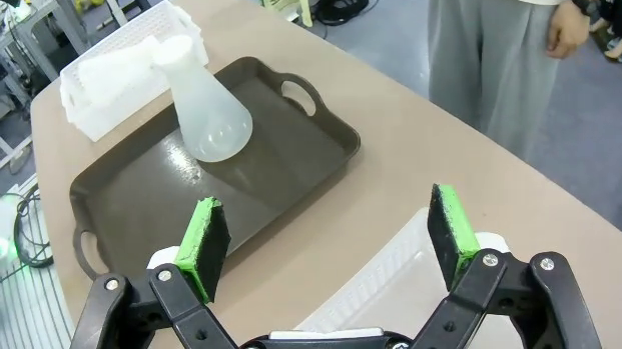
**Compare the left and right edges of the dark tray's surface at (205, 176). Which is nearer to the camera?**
right

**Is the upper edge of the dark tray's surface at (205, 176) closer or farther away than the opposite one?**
farther away

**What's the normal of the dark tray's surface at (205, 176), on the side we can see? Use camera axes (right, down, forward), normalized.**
[-0.19, -0.52, -0.83]

